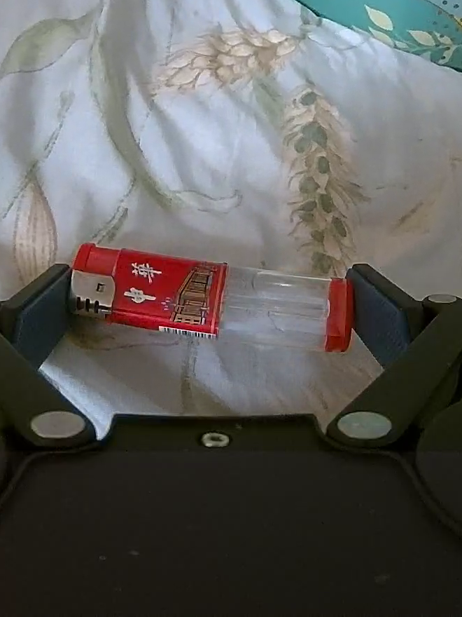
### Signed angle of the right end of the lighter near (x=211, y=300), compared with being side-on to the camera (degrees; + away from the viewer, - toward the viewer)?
-5

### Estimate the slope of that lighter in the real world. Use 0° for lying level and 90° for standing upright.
13°

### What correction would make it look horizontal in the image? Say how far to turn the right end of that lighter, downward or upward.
Turn it up by 7°

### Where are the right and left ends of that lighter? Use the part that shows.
(x=353, y=314) and (x=70, y=279)

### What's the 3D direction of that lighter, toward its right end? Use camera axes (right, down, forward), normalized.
[0.99, 0.12, -0.04]

